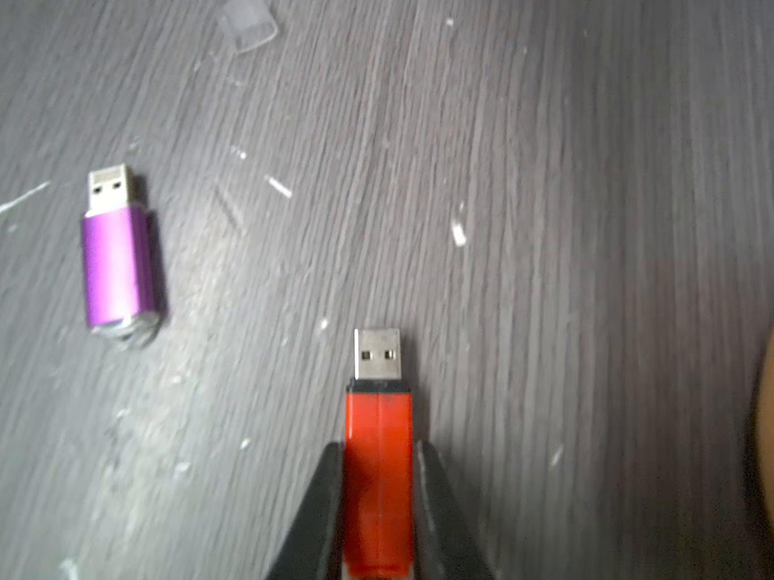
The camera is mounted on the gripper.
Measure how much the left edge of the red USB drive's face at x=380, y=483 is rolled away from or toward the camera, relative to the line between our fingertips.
1° away from the camera
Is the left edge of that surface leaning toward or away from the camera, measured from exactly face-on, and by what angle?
2° away from the camera
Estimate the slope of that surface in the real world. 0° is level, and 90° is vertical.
2°
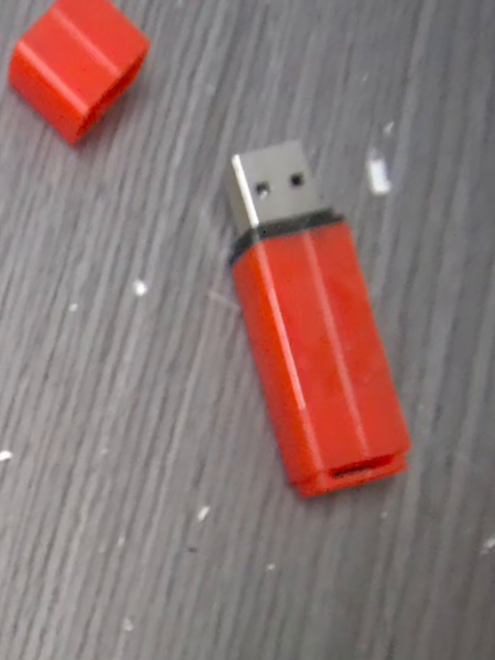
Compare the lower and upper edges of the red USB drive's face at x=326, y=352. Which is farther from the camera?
the upper edge
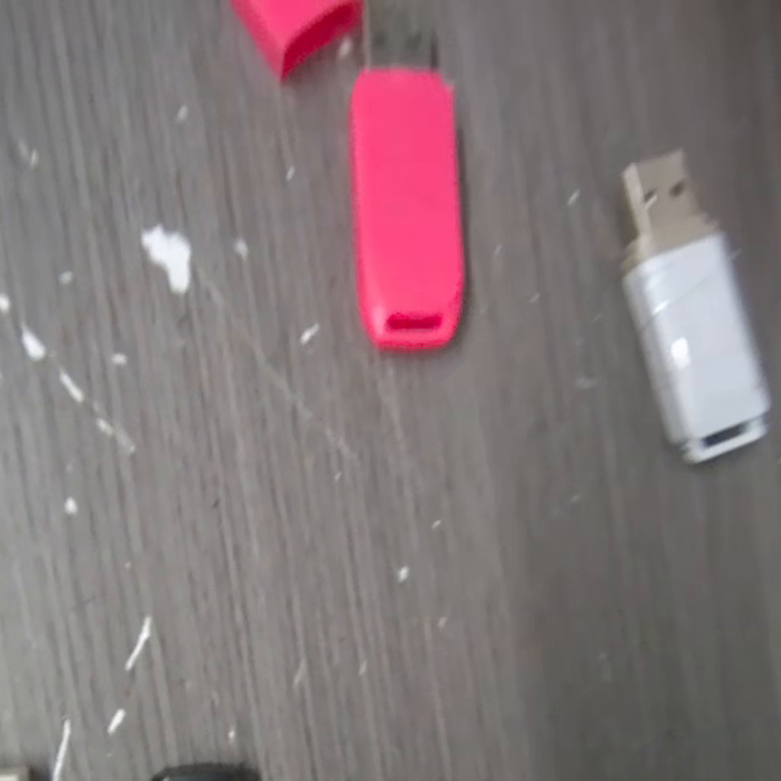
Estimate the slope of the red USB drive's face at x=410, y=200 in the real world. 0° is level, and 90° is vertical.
2°
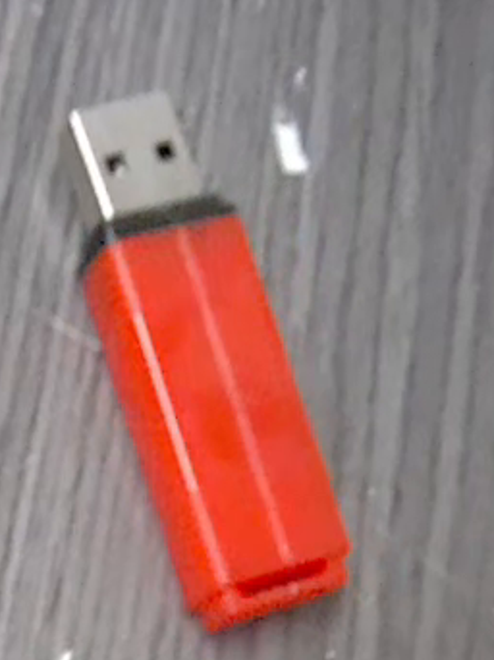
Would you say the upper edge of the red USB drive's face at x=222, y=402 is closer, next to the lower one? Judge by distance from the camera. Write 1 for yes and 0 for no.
0
